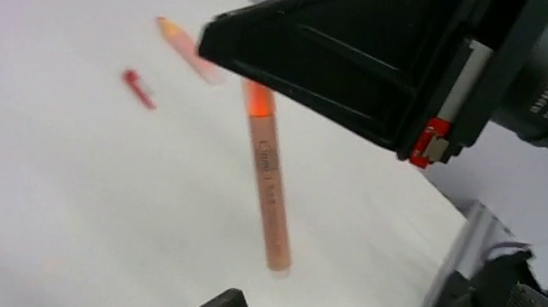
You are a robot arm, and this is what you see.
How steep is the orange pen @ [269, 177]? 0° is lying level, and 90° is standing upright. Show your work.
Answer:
Ends: upper [256, 79]; lower [283, 270]
Axis, lower to upper (right, down, forward): x=-0.11, y=-0.96, z=-0.27
Up: x=0.47, y=-0.62, z=-0.63
Result: 45°
